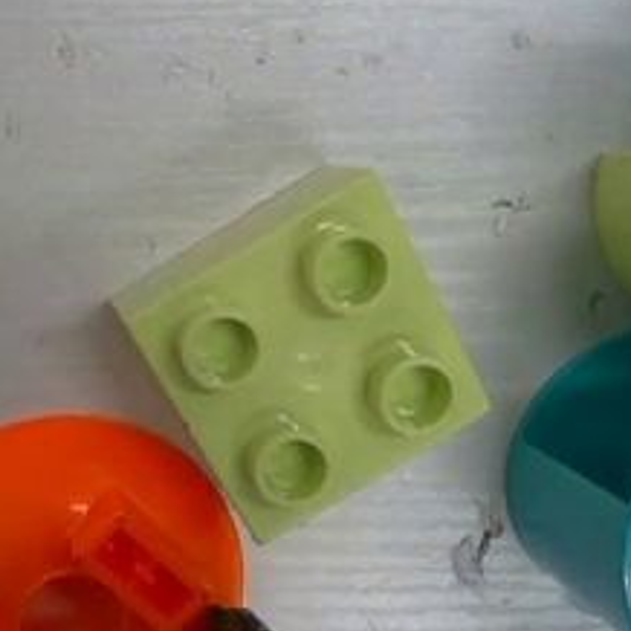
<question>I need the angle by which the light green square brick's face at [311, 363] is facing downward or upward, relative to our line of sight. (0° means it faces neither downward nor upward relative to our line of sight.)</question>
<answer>10 degrees down</answer>
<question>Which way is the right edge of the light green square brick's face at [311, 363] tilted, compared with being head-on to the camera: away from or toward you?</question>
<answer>Away</answer>
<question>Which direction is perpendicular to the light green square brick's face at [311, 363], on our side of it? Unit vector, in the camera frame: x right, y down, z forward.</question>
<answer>[0.23, 0.12, -0.97]</answer>
